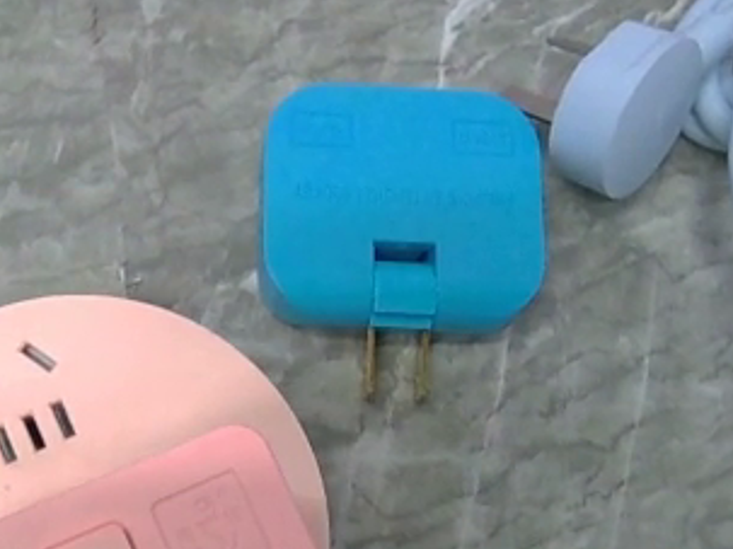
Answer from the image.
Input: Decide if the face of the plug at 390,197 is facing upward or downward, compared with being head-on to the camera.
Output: upward
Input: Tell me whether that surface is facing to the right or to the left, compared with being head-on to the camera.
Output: to the right
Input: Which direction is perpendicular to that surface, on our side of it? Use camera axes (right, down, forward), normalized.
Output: x=0.20, y=-0.37, z=-0.91
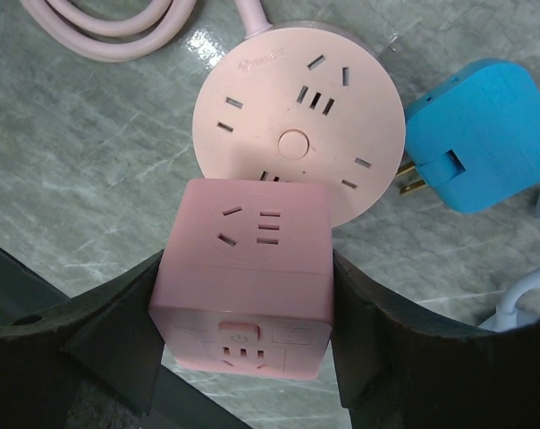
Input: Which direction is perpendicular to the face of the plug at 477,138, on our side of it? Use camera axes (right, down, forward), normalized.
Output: x=-0.16, y=0.52, z=-0.84
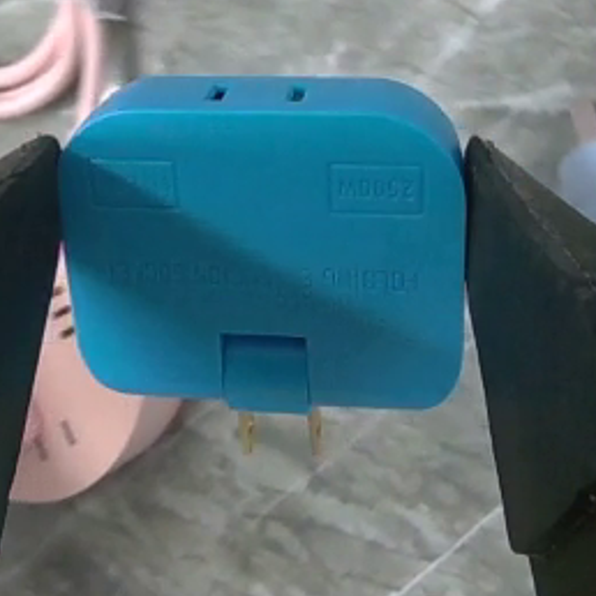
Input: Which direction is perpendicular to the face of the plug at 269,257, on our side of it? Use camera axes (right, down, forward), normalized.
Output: x=-0.16, y=0.53, z=-0.83
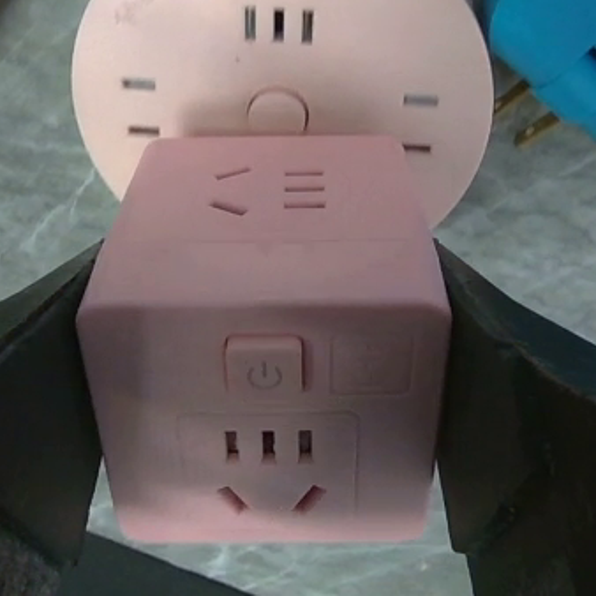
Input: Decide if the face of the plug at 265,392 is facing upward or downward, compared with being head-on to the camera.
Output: downward
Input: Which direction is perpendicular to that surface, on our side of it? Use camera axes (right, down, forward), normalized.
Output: x=-0.01, y=0.54, z=-0.84
